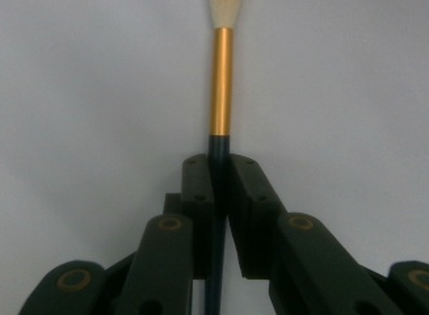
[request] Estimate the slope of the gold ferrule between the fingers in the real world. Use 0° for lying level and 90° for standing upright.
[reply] 1°.
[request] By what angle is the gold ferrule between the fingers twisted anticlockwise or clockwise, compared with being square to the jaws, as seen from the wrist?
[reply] 1° clockwise.
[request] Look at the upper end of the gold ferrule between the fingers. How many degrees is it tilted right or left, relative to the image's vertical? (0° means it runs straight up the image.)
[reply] 2° right.
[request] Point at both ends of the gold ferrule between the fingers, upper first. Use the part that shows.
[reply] 224,28 and 219,134
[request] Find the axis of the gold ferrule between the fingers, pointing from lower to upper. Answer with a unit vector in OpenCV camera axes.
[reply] [0.04, -0.98, -0.20]
